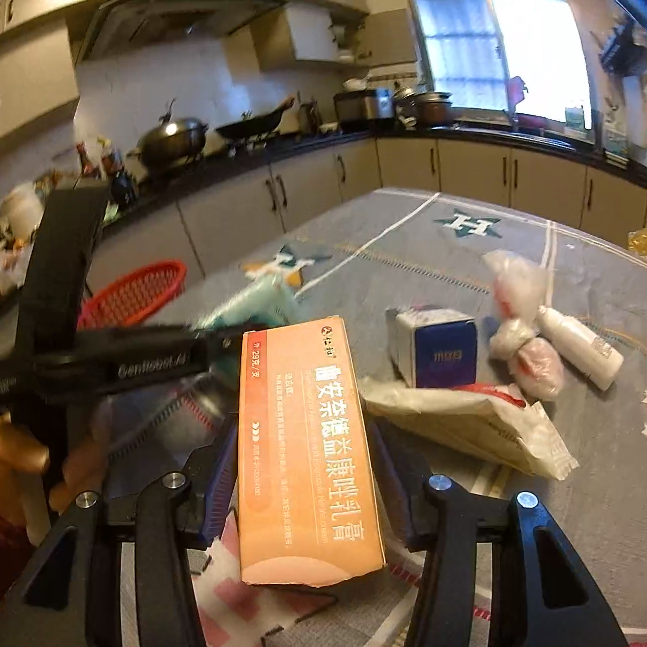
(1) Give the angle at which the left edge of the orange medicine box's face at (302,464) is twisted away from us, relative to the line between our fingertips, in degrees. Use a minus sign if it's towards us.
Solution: 9
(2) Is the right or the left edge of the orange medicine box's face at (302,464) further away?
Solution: The left edge.
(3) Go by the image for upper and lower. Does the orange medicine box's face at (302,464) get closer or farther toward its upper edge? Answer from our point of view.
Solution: Farther.
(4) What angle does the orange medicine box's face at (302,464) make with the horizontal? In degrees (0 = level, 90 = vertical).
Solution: 9°.
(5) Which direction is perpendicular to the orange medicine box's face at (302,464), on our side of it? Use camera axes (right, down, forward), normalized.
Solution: x=-0.10, y=-0.68, z=-0.73
